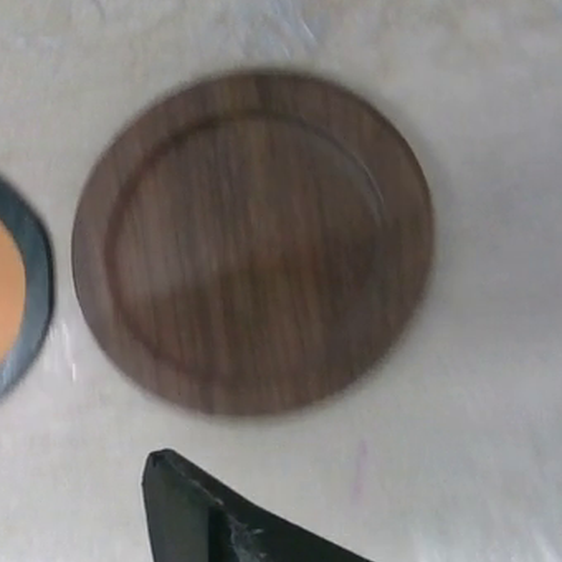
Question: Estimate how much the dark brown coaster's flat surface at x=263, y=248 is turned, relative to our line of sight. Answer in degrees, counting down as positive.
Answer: 3

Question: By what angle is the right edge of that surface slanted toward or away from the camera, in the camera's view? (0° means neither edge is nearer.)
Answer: 5 degrees toward the camera

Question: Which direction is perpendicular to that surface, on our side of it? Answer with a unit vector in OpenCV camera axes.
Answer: (-0.06, 0.09, -0.99)

